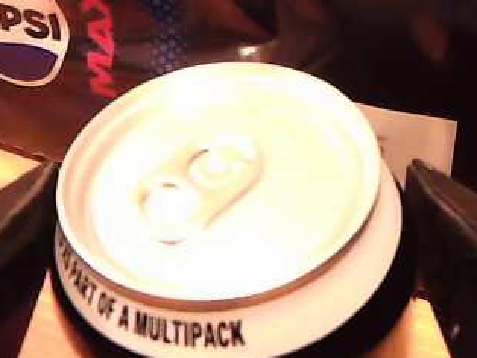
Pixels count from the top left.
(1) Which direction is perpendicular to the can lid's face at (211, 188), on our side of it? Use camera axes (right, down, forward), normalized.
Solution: x=-0.12, y=-0.68, z=-0.72
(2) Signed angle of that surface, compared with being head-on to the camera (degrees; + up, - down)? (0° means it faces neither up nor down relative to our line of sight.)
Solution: 43
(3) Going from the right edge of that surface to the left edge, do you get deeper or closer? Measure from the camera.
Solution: Deeper
